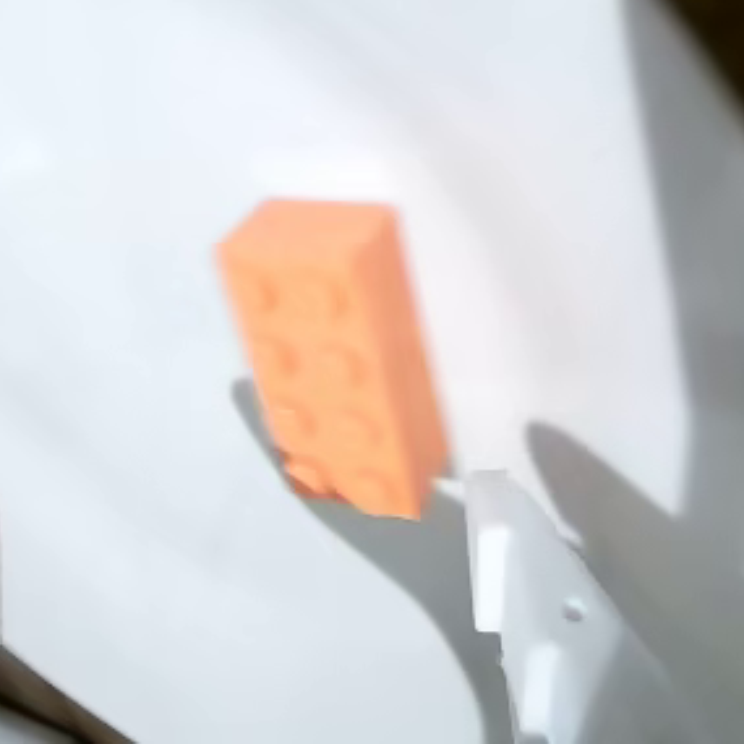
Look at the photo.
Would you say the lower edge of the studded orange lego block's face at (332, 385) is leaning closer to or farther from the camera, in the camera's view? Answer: Farther from the camera
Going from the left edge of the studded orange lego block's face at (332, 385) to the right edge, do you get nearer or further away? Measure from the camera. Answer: Nearer
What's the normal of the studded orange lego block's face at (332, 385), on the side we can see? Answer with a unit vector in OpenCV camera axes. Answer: (-0.43, 0.60, -0.67)
